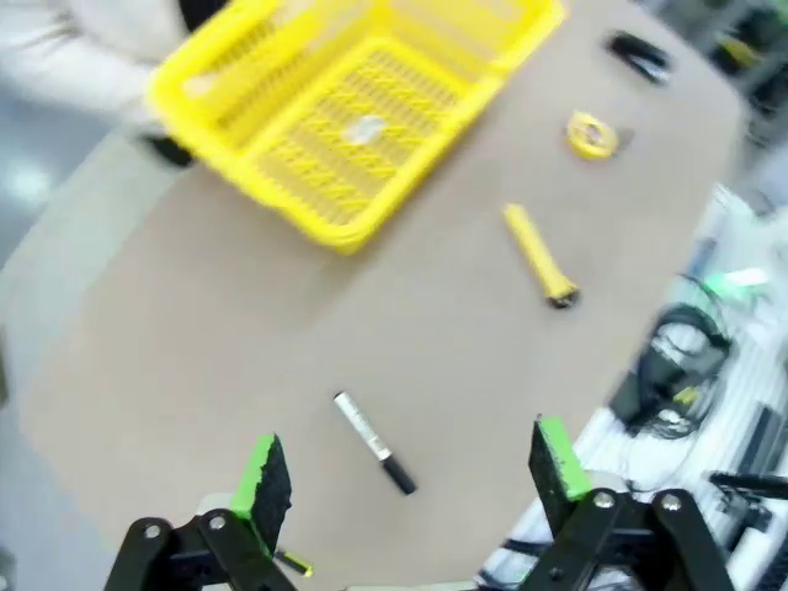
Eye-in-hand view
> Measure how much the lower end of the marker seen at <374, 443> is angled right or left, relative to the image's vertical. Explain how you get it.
Ends: lower <412, 492>; upper <338, 394>
Result: right by 37 degrees
